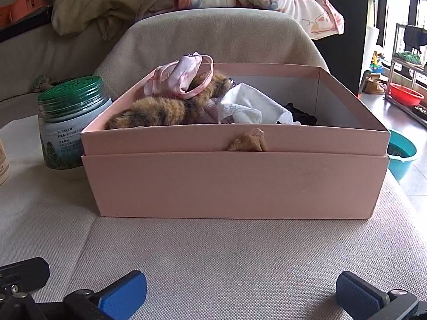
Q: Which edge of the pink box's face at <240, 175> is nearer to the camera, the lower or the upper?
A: Upper.
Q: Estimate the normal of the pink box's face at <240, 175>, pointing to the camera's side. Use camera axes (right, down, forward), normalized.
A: x=-0.09, y=0.46, z=-0.88
